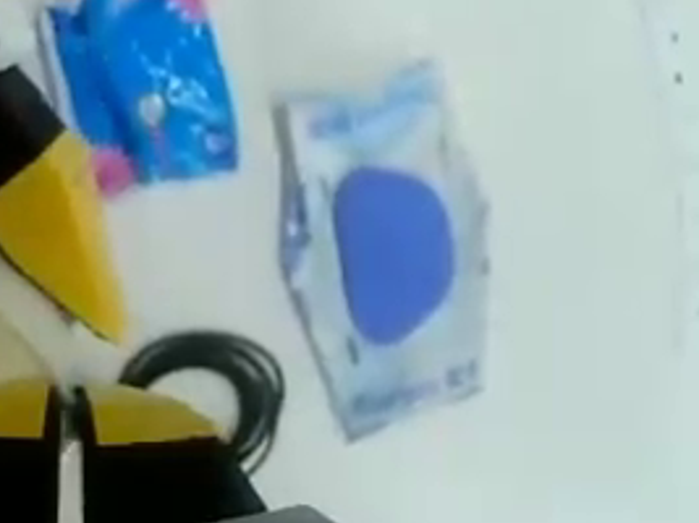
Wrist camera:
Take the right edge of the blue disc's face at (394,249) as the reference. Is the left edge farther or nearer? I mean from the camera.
nearer

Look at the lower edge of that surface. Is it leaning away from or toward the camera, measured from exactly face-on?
away

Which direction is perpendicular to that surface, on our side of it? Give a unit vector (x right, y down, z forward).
x=0.18, y=0.19, z=-0.96

